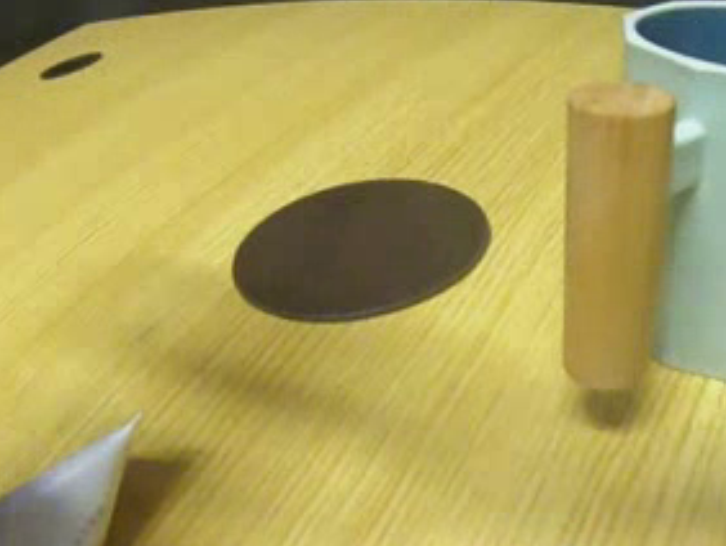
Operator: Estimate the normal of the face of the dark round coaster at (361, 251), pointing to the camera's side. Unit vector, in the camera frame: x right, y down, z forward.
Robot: x=-0.18, y=-0.79, z=-0.58
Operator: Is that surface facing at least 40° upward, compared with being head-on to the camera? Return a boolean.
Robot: True
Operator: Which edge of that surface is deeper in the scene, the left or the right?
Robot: The left edge
